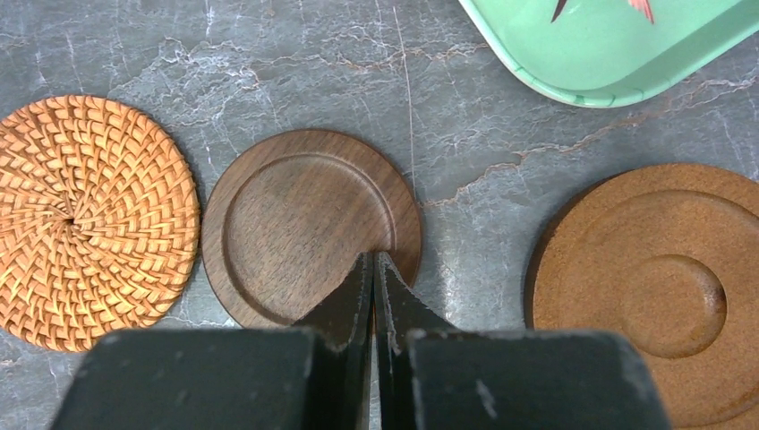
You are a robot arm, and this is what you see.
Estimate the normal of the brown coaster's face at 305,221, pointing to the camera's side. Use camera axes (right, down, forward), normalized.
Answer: x=-0.07, y=0.02, z=-1.00
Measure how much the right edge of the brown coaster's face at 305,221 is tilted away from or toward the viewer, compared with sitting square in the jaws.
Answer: toward the viewer by 4°
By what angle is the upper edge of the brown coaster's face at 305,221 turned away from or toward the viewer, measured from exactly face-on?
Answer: toward the viewer by 2°
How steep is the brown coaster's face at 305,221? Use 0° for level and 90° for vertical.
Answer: 6°
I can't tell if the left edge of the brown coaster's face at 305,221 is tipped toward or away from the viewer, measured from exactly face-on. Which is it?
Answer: away from the viewer
